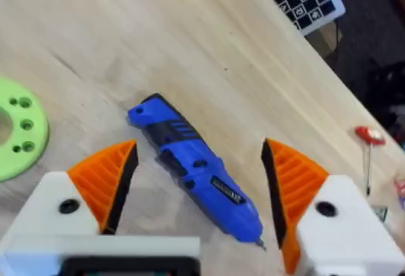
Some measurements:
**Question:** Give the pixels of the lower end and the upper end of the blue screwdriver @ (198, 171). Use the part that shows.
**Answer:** (258, 249) and (143, 99)

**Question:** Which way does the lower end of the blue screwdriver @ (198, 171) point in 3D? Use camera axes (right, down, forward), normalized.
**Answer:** (0.59, 0.79, 0.17)

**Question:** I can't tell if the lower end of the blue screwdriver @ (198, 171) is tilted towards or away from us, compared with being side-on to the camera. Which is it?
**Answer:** away

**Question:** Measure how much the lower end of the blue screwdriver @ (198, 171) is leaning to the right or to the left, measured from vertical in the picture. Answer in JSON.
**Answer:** {"direction": "right", "degrees": 38}

